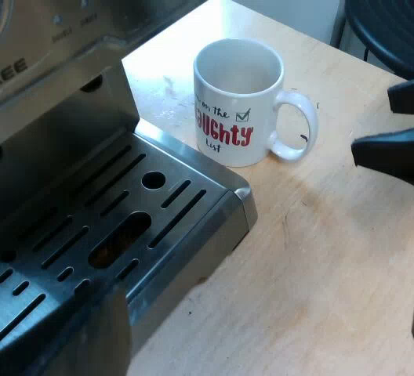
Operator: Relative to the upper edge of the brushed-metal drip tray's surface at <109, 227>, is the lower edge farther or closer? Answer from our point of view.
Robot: closer
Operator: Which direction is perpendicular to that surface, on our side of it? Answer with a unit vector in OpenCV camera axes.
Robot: (0.00, -0.61, -0.79)
